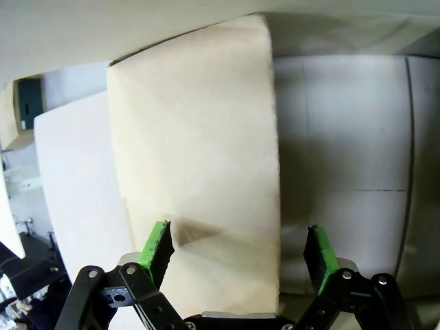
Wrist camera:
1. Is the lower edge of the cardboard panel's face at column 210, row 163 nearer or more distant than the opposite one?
More distant
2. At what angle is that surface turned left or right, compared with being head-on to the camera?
Left by 30°
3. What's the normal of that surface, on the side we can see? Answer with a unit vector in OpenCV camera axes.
(-0.45, 0.21, -0.87)
